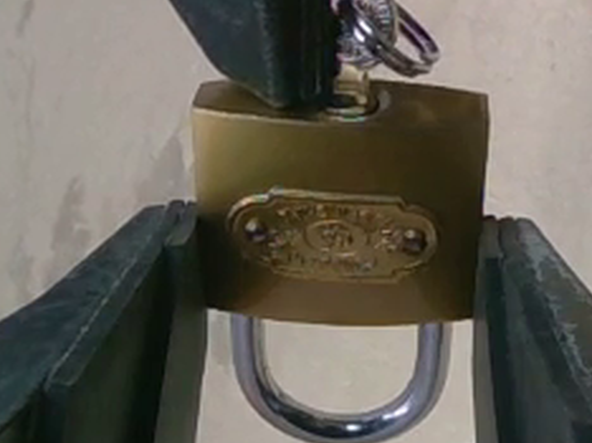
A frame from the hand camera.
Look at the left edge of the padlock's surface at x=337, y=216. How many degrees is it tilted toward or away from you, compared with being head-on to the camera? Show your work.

Normal (right, down, forward): [-0.14, 0.47, -0.87]
Result: 7 degrees away

